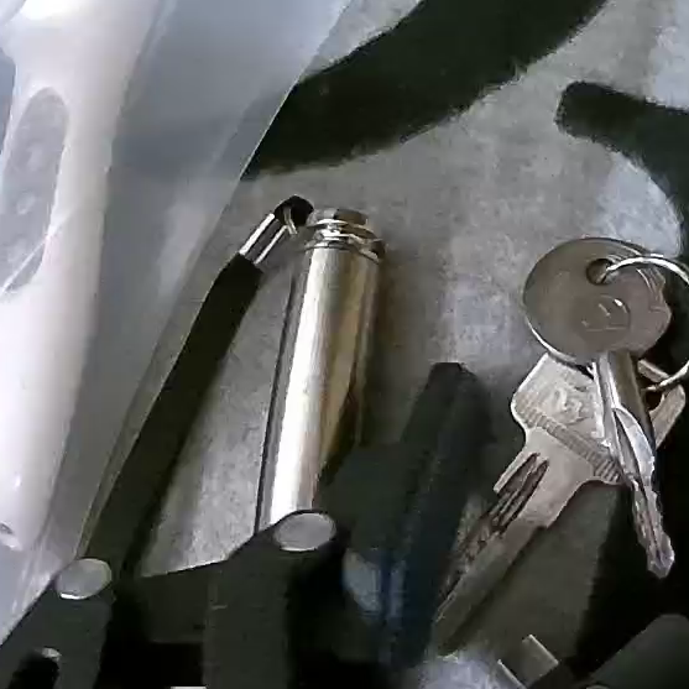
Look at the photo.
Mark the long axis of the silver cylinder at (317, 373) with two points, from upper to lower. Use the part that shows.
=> (357, 212) and (285, 534)
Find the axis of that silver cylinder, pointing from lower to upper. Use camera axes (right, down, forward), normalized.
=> (0.22, -0.92, 0.31)
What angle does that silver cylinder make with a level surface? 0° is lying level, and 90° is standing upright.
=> 2°
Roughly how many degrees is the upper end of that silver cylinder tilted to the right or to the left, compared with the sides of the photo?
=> 13° right
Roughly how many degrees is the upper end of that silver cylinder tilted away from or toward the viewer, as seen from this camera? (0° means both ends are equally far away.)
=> 17° away
